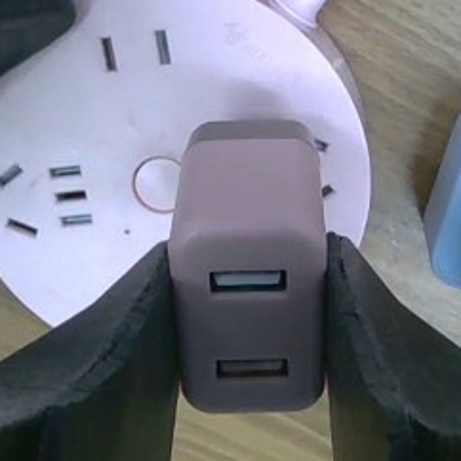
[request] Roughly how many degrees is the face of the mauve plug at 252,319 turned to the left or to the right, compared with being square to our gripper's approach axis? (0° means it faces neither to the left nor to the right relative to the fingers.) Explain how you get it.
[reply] Normal (right, down, forward): (-0.05, 0.38, -0.92)
Fingers: (0.04, -0.82, 0.57)
Result: 1° to the right
